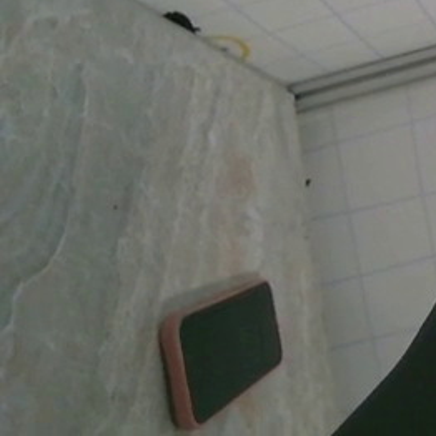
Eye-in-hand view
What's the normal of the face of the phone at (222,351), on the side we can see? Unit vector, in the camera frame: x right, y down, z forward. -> (0.86, -0.21, -0.46)
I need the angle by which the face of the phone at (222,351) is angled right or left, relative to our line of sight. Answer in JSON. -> {"direction": "right", "degrees": 61}
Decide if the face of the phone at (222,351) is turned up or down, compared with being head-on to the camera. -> up
